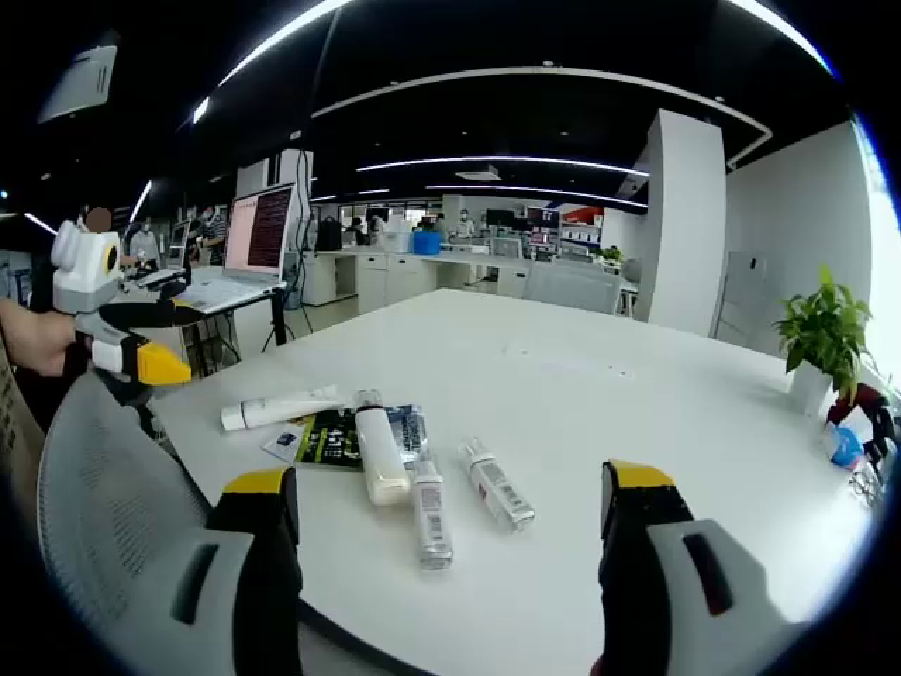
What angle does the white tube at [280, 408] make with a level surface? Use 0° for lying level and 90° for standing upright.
3 degrees
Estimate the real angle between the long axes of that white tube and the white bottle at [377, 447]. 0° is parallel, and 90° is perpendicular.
71 degrees
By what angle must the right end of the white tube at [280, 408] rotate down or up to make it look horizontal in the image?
turn it down by 12 degrees
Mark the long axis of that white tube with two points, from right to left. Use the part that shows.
[340, 395] and [221, 420]
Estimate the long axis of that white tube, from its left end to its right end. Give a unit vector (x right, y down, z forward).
x=0.77, y=-0.14, z=0.62
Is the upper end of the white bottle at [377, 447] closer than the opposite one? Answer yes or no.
no
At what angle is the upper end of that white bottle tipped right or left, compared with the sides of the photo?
left by 13 degrees
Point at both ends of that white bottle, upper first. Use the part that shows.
[364, 390] and [392, 504]
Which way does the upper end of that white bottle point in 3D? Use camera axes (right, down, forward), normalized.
x=-0.35, y=-0.38, z=0.86
